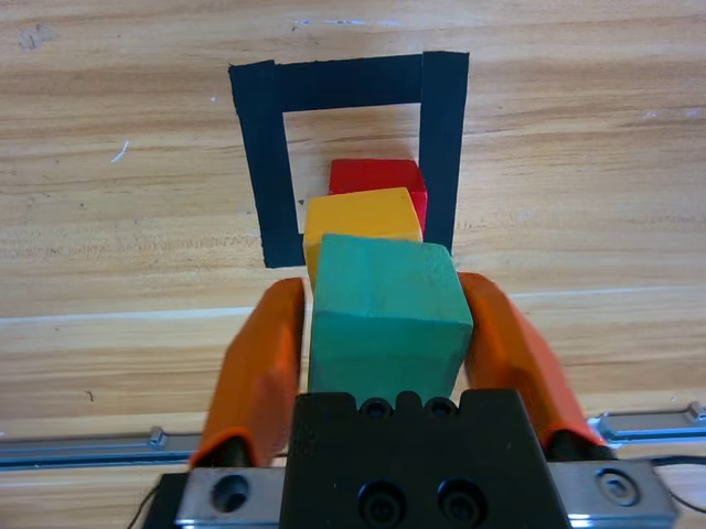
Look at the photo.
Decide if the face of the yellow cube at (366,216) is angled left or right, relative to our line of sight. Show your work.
Normal (right, down, forward): x=-0.13, y=-0.71, z=-0.69
Result: left
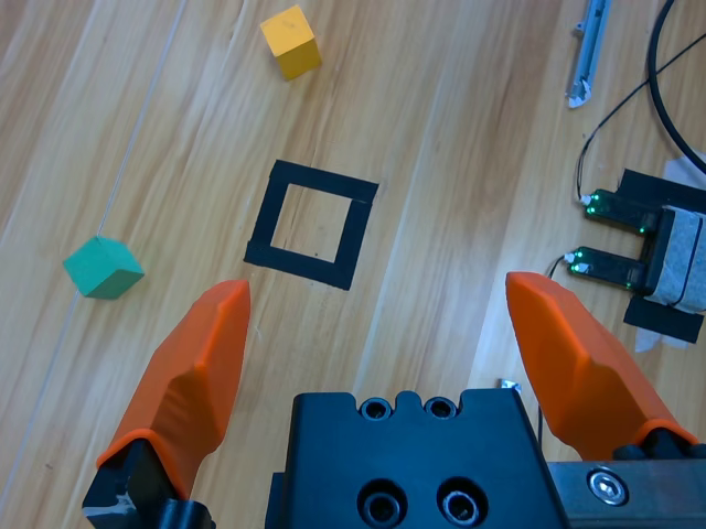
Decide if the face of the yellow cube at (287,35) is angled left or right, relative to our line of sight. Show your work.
Normal (right, down, forward): x=-0.14, y=-0.14, z=-0.98
Result: left
